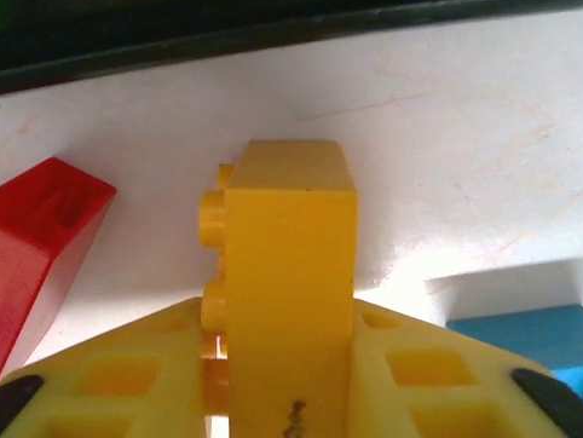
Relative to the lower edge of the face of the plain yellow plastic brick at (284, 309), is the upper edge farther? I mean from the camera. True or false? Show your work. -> Normal (right, down, forward): (0.00, 0.31, -0.95)
Result: false
